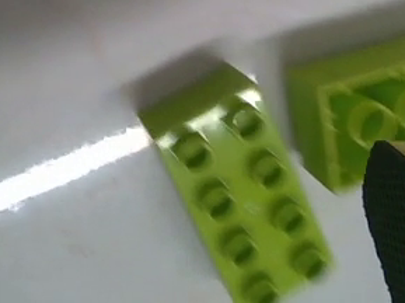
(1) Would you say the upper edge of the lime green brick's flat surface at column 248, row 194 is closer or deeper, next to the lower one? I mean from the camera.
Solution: Closer.
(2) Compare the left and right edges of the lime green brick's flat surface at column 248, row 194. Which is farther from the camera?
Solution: Right.
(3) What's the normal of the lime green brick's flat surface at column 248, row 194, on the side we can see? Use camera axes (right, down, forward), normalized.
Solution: x=0.32, y=0.39, z=-0.86
